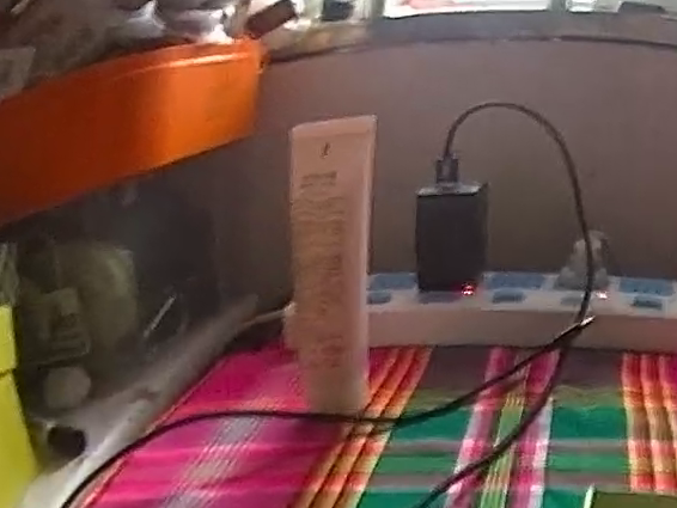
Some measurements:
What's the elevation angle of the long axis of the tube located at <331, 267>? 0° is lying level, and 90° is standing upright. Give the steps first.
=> Ends: lower <332, 417>; upper <341, 118>
Axis, upper to lower (right, down, forward): (0.03, 0.99, 0.15)
Up: (-0.10, -0.97, -0.23)
Result: 84 degrees
